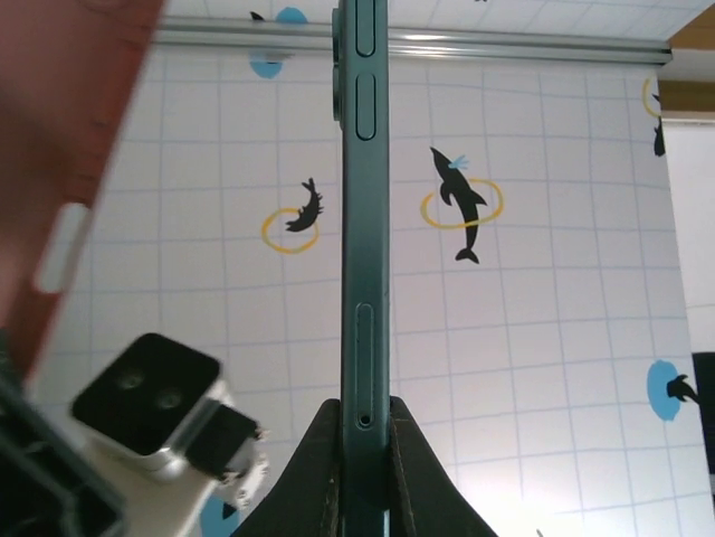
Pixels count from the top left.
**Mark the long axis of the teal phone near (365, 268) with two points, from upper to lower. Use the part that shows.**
(363, 0) and (367, 536)

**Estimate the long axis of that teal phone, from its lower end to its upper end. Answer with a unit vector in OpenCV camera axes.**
[-0.01, -1.00, 0.03]

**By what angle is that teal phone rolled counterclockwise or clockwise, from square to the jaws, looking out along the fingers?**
0°.

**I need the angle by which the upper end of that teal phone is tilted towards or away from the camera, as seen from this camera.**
2° away.

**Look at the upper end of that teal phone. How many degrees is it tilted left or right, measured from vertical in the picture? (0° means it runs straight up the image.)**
0°.

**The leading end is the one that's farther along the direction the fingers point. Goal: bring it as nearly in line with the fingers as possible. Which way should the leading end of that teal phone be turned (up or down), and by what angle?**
Turn it 61° down.

